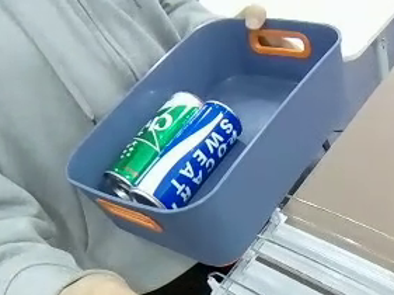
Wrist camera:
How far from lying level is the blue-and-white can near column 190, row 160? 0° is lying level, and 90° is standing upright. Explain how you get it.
Ends: upper column 232, row 110; lower column 148, row 211
Axis, lower to upper (right, down, forward): (0.57, -0.69, 0.45)
Up: (-0.33, -0.70, -0.63)
Result: 1°

